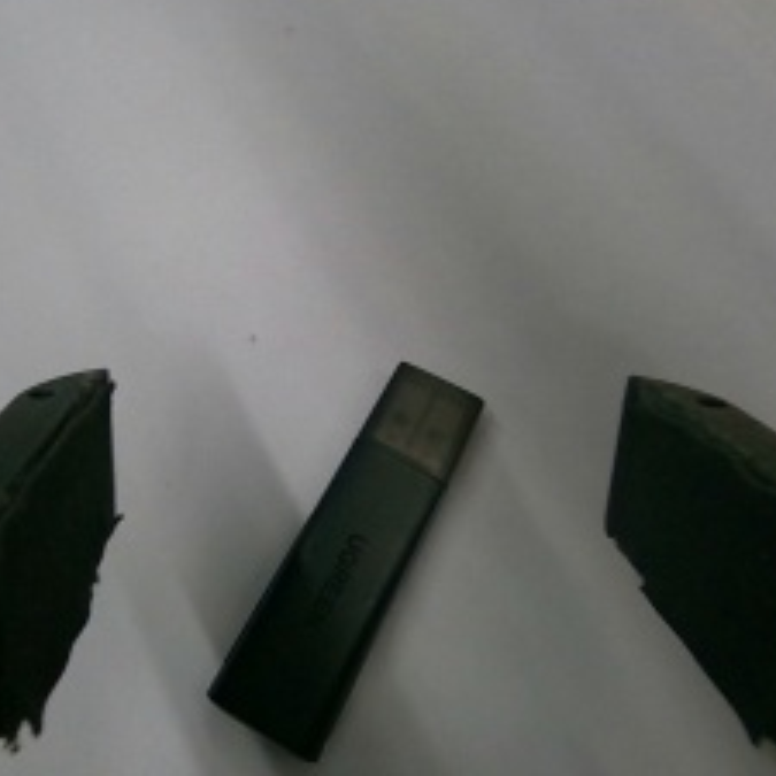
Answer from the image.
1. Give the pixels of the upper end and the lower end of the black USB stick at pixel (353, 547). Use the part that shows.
(440, 379) and (259, 730)
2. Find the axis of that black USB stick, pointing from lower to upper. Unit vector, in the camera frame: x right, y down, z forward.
x=0.44, y=-0.83, z=0.34
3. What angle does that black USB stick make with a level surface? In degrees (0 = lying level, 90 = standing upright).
1°
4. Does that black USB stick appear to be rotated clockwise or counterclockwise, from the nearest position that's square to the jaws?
Clockwise
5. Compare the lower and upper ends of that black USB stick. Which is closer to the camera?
Lower
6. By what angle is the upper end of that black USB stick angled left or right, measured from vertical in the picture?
Right by 27°
